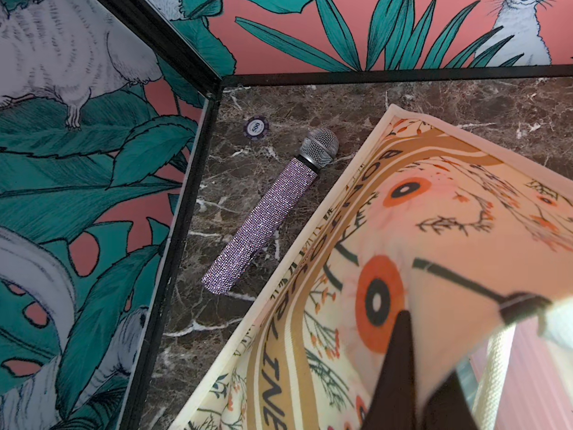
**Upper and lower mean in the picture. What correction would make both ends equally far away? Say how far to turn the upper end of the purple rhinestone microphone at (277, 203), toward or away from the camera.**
turn it away from the camera by 6 deg

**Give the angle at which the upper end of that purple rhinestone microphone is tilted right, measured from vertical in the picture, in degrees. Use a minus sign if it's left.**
37

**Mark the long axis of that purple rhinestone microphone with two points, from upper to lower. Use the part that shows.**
(331, 131) and (210, 291)

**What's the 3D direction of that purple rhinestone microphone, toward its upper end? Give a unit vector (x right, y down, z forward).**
(0.58, -0.80, -0.11)

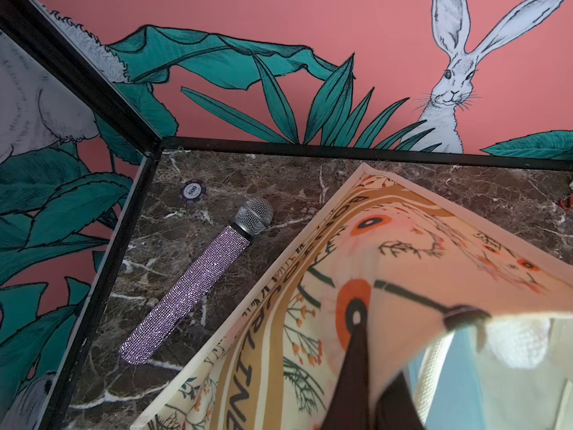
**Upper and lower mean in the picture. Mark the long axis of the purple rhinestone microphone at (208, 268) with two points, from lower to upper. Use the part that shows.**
(125, 361) and (267, 201)

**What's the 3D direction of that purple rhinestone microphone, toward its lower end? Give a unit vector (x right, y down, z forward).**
(-0.65, 0.76, -0.10)

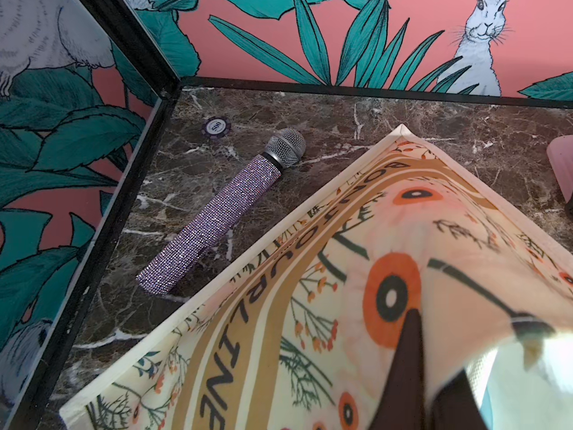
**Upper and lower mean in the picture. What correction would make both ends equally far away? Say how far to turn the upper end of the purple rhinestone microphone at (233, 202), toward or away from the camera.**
turn it toward the camera by 2 deg

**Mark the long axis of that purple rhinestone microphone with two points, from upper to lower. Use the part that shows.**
(300, 134) and (146, 290)

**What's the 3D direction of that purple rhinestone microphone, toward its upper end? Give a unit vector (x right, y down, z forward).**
(0.64, -0.76, 0.09)

